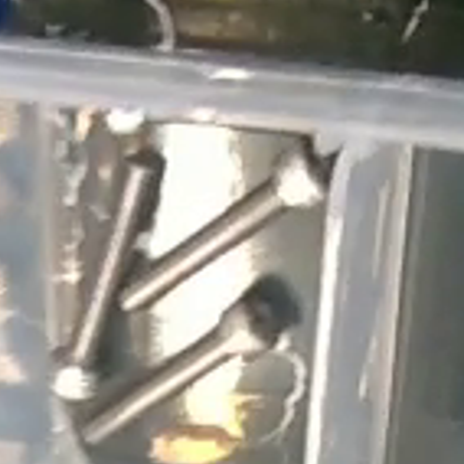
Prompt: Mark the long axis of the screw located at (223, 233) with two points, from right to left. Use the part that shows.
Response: (330, 156) and (120, 307)

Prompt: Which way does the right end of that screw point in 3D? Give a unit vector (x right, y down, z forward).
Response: [0.76, -0.52, -0.38]

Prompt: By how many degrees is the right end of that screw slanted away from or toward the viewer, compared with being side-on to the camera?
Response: 23 deg toward the viewer.

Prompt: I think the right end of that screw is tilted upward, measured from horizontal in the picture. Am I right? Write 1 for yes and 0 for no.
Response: 1

